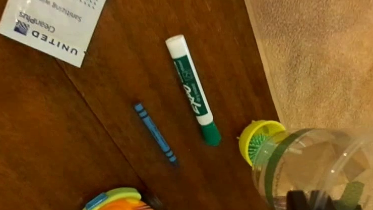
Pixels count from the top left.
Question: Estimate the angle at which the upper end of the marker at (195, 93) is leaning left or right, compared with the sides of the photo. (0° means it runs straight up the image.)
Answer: Left by 21 degrees

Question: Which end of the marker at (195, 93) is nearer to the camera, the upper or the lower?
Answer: The upper end

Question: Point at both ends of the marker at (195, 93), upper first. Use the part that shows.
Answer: (173, 36) and (215, 146)

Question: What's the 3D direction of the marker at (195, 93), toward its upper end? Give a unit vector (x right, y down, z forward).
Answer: x=-0.35, y=-0.88, z=-0.33

